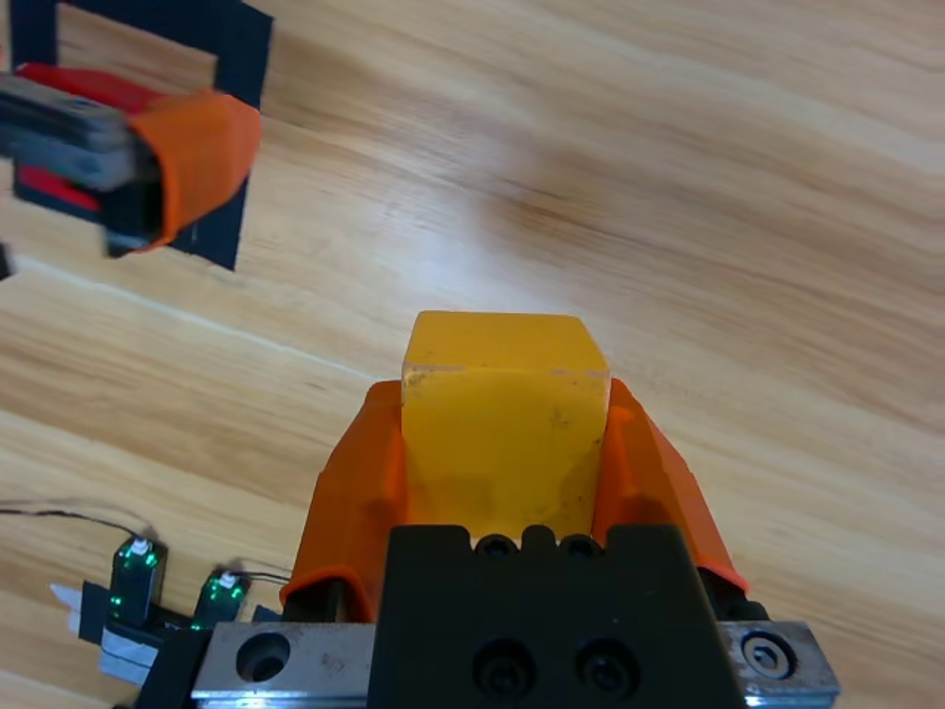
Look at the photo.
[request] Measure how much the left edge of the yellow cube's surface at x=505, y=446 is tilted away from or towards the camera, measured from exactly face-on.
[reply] towards the camera by 4°
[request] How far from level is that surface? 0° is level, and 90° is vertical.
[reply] 8°
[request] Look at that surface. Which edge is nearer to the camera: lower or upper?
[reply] the upper edge
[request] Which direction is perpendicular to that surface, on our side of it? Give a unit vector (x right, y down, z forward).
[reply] [0.01, 0.32, -0.95]
